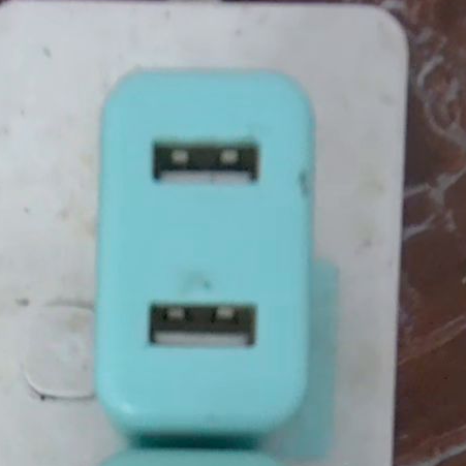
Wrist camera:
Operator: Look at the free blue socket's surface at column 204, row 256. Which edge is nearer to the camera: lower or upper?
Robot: lower
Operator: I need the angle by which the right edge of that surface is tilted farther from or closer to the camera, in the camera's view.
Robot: 2° farther
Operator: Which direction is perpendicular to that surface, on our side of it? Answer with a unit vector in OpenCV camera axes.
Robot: x=0.07, y=-0.40, z=-0.91
